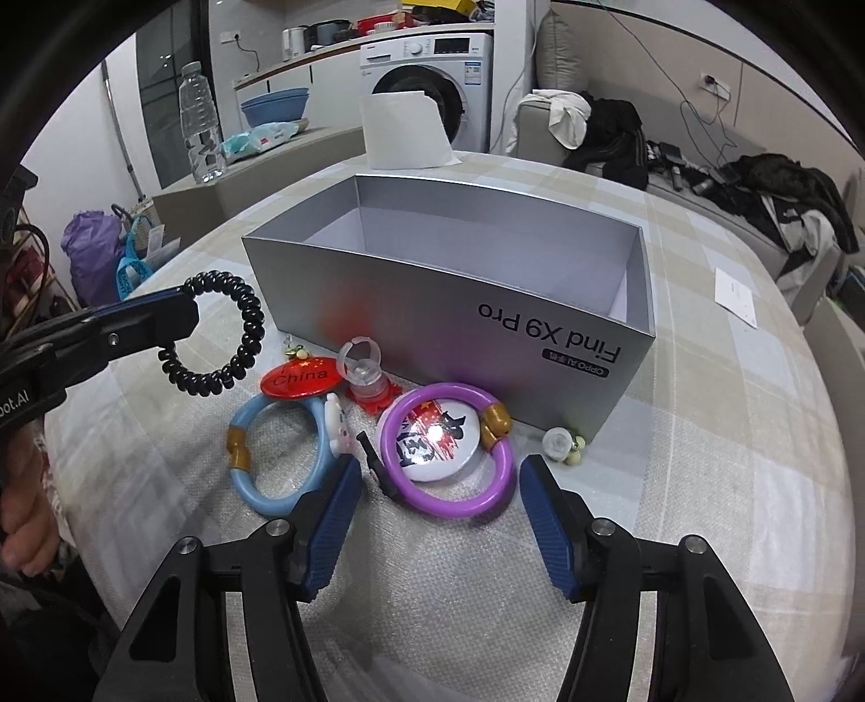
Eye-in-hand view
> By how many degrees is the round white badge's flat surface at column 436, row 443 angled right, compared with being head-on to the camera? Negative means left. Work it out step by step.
Normal (right, down, forward): x=-0.07, y=-0.63, z=-0.78
Result: -4
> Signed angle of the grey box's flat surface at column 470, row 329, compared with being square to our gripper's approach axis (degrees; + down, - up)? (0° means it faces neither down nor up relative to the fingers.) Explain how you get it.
Normal (right, down, forward): x=-0.45, y=0.64, z=-0.62
Fingers: x=0.03, y=-0.19, z=0.98
Result: 34
